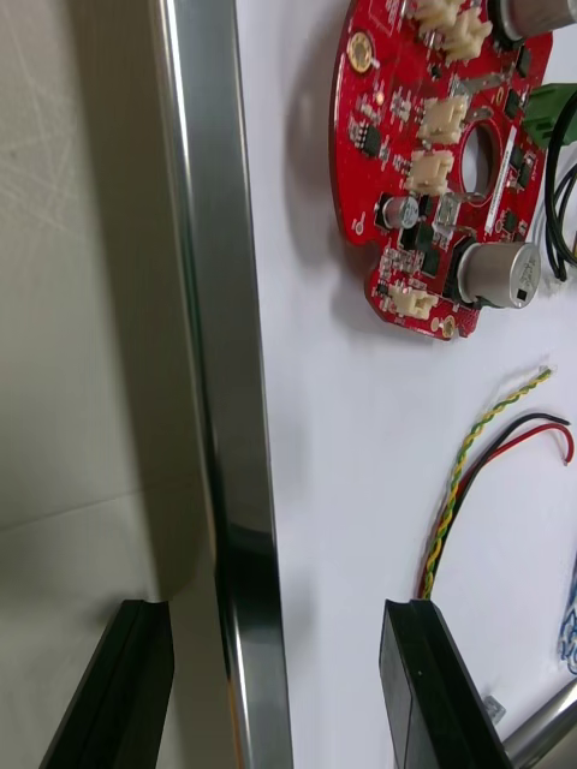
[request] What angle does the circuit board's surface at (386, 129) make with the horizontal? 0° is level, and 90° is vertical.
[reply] 10°
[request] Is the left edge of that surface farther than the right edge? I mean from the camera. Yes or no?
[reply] no
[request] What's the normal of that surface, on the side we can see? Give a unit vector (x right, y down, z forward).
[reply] x=0.64, y=0.25, z=-0.73
